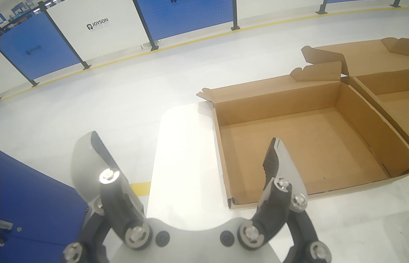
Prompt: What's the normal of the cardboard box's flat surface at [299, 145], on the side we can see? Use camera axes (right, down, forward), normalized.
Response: [-0.17, -0.64, -0.75]

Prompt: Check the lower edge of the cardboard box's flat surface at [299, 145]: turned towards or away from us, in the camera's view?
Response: Towards us.

